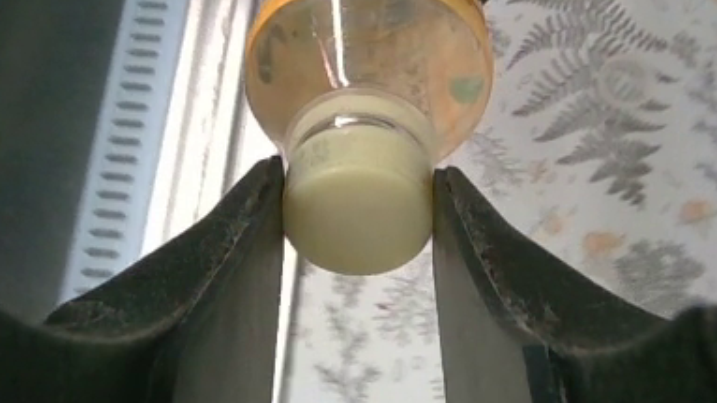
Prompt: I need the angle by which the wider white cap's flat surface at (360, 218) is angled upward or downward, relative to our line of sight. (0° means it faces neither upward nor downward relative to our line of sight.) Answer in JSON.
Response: {"direction": "down", "degrees": 43}

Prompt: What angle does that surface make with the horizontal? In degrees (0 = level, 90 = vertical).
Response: 51°

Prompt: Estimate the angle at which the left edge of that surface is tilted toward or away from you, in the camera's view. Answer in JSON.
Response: {"direction": "toward", "degrees": 1}

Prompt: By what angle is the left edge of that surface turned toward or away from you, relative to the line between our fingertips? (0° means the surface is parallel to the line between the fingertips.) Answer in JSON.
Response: {"direction": "toward", "degrees": 2}

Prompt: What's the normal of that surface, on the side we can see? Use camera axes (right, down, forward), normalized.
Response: x=0.02, y=0.66, z=-0.75

